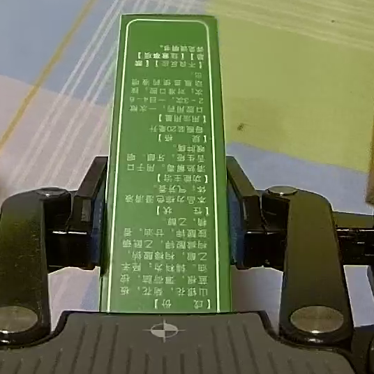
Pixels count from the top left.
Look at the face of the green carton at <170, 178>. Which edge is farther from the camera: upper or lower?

upper

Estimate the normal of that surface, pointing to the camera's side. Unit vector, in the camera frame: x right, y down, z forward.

[0.02, -0.41, -0.91]

